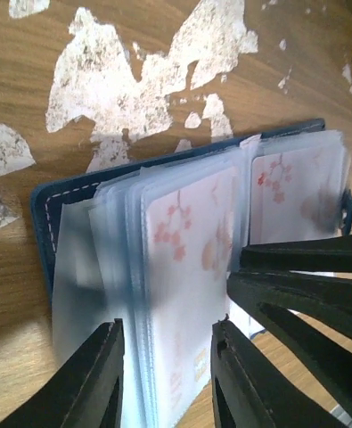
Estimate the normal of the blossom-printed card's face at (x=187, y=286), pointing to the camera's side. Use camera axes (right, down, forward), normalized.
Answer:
[0.81, 0.16, -0.56]
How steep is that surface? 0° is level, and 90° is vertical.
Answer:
12 degrees
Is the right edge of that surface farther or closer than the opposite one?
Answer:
farther
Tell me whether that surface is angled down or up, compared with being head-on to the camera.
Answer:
down
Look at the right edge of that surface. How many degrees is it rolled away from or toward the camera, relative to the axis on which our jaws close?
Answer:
away by 53 degrees
